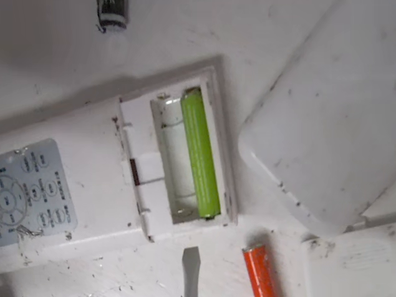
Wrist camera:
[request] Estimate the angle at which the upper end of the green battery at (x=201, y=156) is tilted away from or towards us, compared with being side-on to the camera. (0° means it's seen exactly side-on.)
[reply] away from us by 12 deg
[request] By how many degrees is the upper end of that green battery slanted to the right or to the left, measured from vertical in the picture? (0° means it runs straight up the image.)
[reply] to the left by 9 deg
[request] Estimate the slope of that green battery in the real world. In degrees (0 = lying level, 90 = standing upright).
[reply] 7 deg
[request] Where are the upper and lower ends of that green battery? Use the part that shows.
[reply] (x=189, y=89) and (x=211, y=218)
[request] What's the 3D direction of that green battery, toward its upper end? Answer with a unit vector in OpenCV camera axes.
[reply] x=-0.19, y=-0.96, z=0.22
